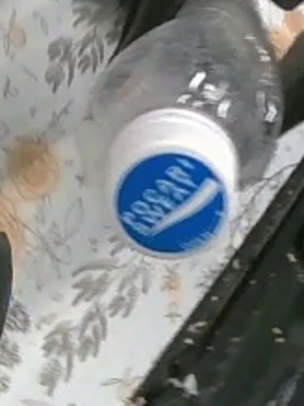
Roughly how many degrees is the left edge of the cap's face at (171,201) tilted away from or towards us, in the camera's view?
0 degrees.
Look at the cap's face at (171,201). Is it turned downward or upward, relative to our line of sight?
Downward.
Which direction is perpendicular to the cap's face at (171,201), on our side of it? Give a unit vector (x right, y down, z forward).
x=-0.03, y=0.39, z=-0.92
